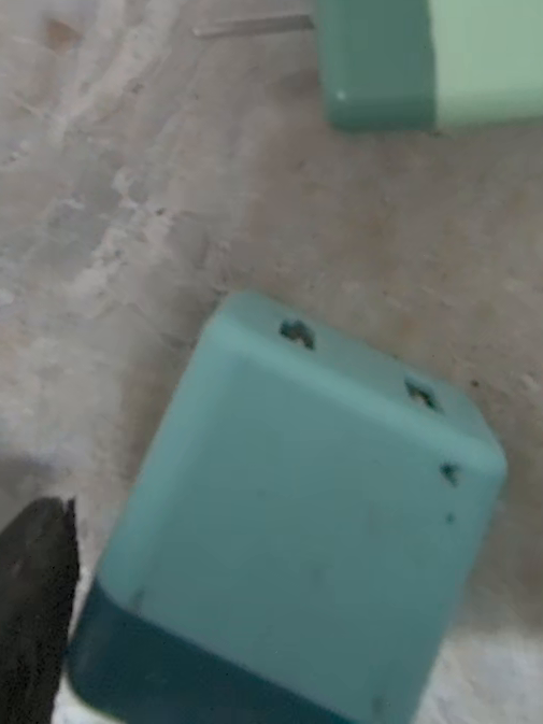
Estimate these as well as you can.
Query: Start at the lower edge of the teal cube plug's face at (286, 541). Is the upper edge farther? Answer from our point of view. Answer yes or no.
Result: no
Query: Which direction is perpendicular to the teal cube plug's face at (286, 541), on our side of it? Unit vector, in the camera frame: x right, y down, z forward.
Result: x=-0.05, y=0.22, z=-0.97
